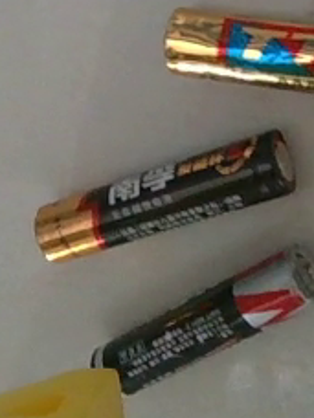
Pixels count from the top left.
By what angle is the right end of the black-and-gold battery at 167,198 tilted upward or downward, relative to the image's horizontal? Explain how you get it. Ends: right 292,159; left 35,239
Result: 17° up
